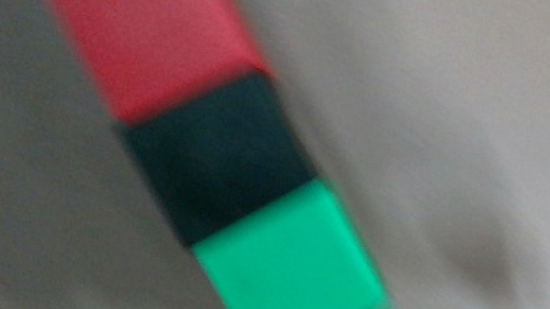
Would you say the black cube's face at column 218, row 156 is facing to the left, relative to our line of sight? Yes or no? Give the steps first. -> Normal (right, down, forward): [-0.14, 0.00, -0.99]
Result: yes
